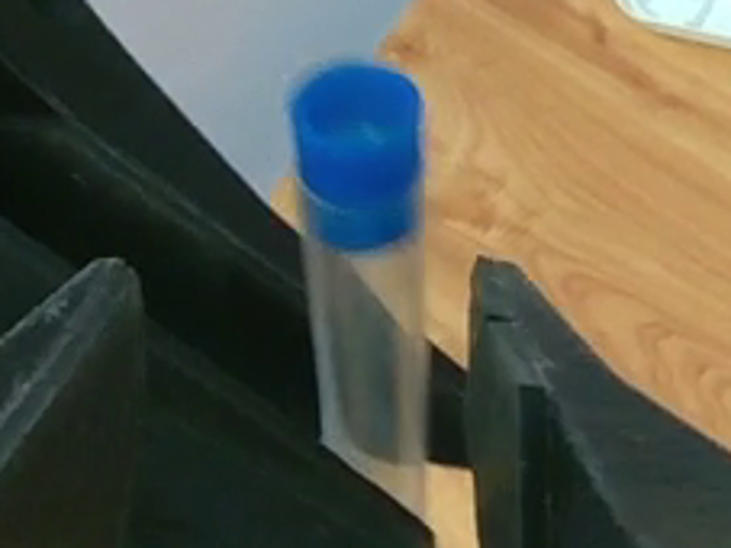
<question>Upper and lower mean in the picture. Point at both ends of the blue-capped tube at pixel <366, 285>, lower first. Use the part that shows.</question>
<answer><382, 516> and <350, 62></answer>
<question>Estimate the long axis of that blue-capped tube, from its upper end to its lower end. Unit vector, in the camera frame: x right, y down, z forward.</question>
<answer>x=0.05, y=0.65, z=0.76</answer>
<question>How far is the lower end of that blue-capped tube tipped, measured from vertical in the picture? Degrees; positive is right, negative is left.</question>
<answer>4</answer>
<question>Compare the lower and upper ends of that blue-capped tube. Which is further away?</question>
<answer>The lower end</answer>
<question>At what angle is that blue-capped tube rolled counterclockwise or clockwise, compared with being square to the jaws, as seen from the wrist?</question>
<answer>3 degrees counterclockwise</answer>
